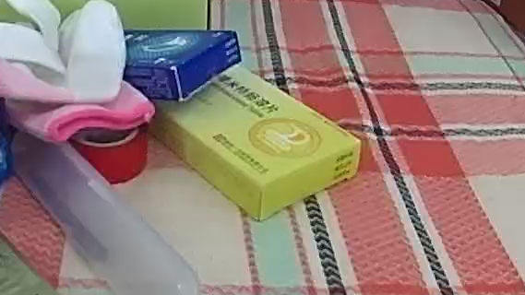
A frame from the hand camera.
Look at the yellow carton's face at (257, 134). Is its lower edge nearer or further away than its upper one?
Nearer
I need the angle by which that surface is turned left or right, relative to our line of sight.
8 degrees right
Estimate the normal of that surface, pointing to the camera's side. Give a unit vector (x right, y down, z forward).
x=0.08, y=-0.83, z=-0.55
